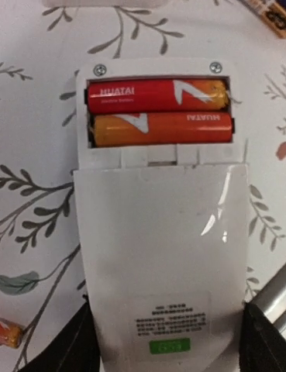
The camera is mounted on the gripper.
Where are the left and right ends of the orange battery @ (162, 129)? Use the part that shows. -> (92, 133) and (232, 127)
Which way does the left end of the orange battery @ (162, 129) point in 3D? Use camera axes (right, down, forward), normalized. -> [-1.00, 0.05, 0.01]
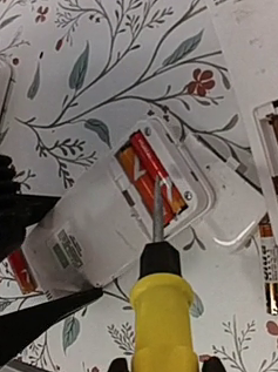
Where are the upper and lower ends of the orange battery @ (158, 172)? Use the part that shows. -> (132, 135) and (183, 209)
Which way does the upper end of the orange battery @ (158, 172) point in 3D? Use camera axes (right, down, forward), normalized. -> [-0.52, -0.80, 0.30]
